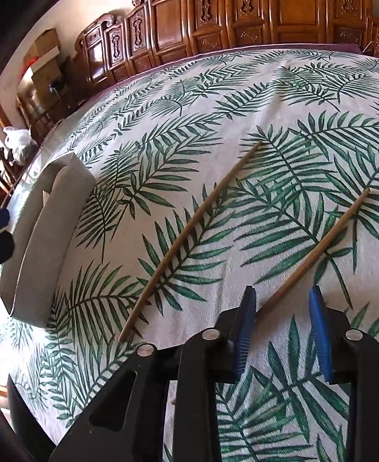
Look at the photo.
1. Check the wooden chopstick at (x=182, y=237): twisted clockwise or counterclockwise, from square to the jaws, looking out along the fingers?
CW
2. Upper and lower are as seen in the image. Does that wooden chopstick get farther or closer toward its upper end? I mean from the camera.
Farther
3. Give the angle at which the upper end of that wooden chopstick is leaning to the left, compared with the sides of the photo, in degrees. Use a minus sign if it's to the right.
-35
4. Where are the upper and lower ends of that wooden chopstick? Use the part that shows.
(x=260, y=141) and (x=120, y=342)
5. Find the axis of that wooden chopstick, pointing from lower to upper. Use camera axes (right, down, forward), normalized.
(0.59, -0.79, 0.19)
